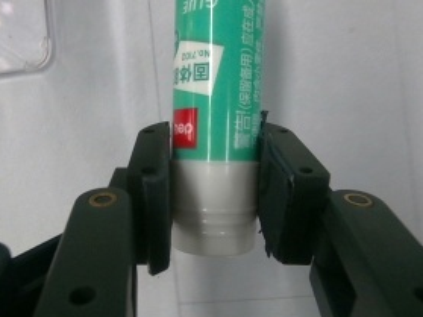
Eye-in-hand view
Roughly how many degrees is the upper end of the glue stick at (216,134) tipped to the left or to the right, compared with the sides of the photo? 2 degrees right.
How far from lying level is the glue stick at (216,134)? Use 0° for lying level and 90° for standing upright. 5 degrees.
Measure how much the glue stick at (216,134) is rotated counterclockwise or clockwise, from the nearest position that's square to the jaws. 2 degrees CW.
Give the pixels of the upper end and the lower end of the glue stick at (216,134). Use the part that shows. (222,0) and (211,254)
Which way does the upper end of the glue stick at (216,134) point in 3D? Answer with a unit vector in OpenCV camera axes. (0.04, -1.00, -0.03)
